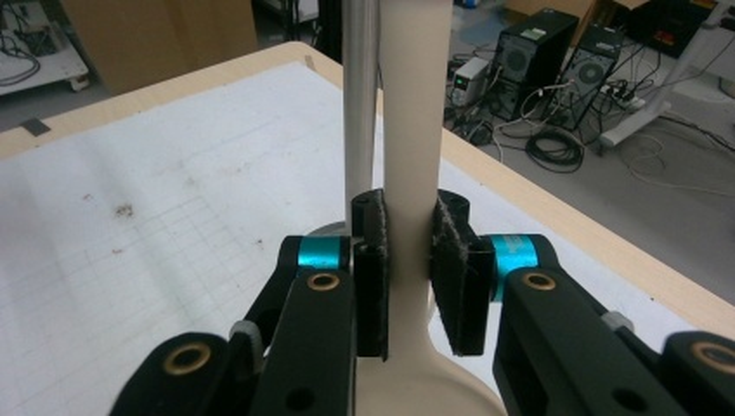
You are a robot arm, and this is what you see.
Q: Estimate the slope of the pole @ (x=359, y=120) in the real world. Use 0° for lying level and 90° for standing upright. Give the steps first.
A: Ends: upper (x=364, y=0); lower (x=355, y=226)
Axis, lower to upper (right, down, forward): [0.05, -0.65, -0.75]
Up: [0.03, -0.68, -0.73]
Result: 88 degrees.
